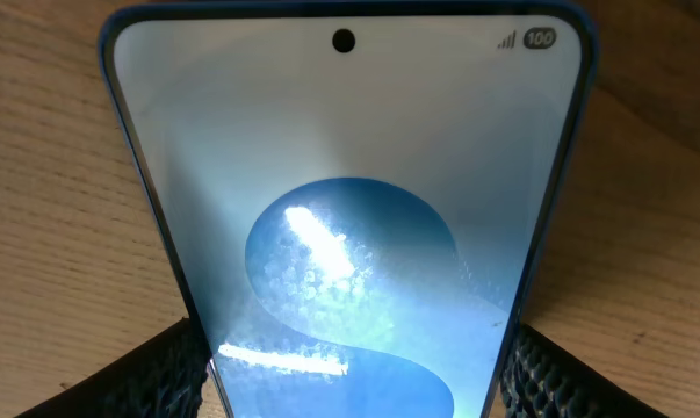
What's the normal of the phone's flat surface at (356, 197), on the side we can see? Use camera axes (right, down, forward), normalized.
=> [-0.05, 0.45, -0.89]
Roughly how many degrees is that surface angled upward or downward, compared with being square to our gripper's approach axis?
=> downward by 1 deg
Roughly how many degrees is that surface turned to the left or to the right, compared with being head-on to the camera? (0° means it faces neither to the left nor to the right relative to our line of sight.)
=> to the left by 2 deg
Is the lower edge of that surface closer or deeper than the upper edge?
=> deeper
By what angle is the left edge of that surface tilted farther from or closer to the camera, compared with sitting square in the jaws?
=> farther from the camera by 2 deg
